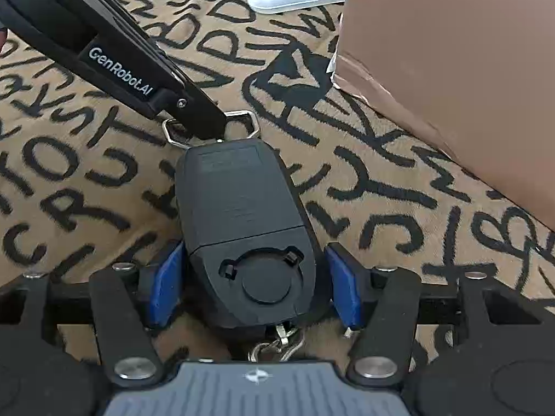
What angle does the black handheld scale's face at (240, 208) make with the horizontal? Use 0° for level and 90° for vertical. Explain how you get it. Normal (right, down, forward): x=0.00, y=-0.54, z=-0.84
Up: x=0.07, y=-0.56, z=-0.83
Result: 4°
